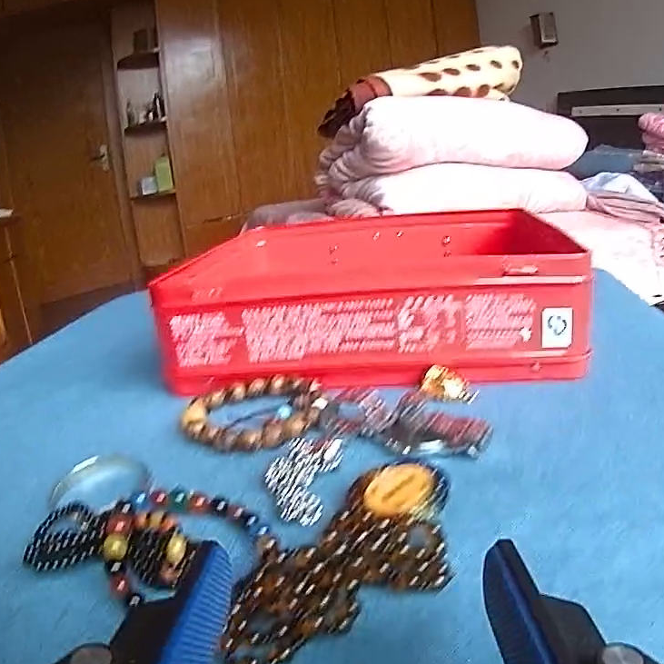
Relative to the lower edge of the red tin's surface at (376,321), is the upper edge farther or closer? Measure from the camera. closer
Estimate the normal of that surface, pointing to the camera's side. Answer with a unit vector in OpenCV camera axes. (-0.15, 0.29, -0.94)
